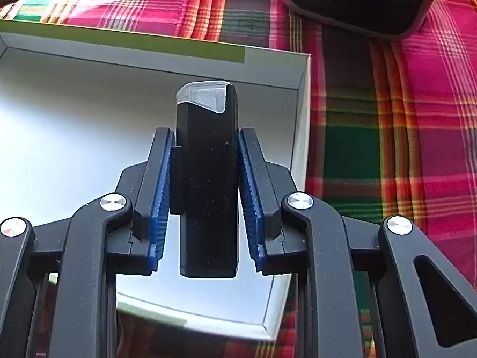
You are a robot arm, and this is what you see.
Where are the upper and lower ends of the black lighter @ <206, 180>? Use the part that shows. <202, 81> and <211, 278>
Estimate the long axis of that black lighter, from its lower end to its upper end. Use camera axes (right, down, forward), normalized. x=-0.05, y=-0.99, z=-0.11
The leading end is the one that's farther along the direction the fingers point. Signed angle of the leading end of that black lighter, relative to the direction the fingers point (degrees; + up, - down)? 60
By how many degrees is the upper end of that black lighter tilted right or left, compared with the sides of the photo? 3 deg left
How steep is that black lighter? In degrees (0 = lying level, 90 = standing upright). 24 deg
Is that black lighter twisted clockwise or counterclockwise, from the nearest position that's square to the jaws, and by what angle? 3 deg counterclockwise
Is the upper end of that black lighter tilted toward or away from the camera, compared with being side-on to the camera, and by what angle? 7 deg toward the camera
